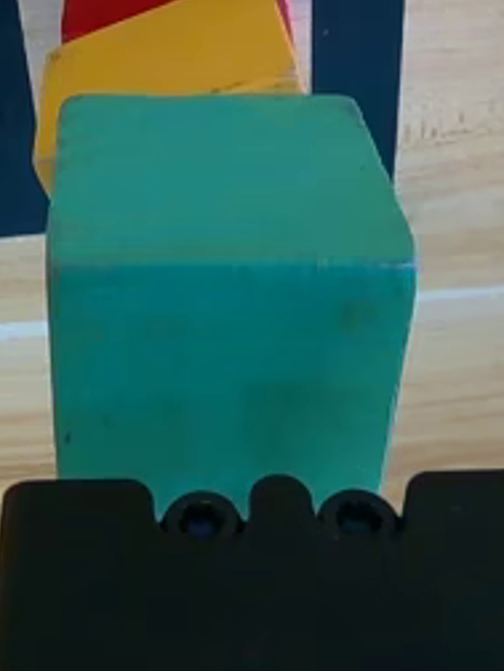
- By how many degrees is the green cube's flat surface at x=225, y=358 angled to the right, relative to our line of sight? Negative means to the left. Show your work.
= Normal (right, down, forward): x=0.09, y=0.60, z=-0.80
Result: 5
